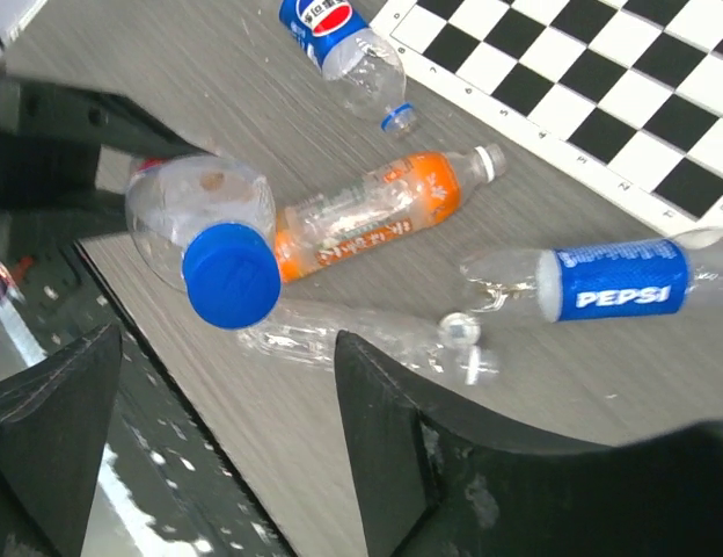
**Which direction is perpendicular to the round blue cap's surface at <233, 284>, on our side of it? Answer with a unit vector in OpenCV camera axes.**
(0.24, 0.22, -0.95)

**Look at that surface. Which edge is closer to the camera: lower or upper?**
The upper edge.

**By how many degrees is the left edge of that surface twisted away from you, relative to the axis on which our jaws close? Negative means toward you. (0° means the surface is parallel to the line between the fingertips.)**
0

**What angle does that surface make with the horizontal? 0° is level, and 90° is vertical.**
27°.

